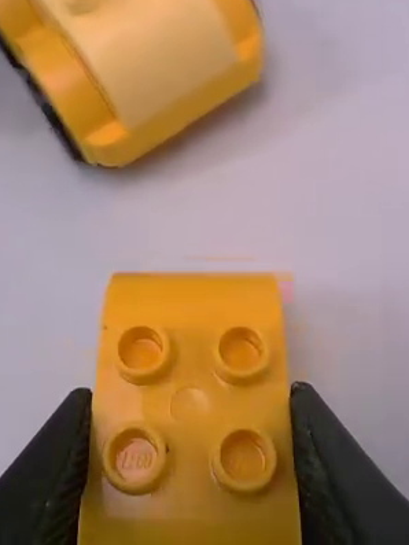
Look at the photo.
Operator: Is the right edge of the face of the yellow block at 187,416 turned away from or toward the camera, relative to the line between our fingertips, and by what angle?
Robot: 1 degree toward
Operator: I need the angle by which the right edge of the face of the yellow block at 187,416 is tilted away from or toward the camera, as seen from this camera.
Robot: 2 degrees toward
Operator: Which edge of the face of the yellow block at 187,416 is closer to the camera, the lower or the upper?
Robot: Lower
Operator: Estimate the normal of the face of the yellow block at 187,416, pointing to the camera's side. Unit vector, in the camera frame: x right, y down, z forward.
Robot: [0.00, -0.45, -0.89]
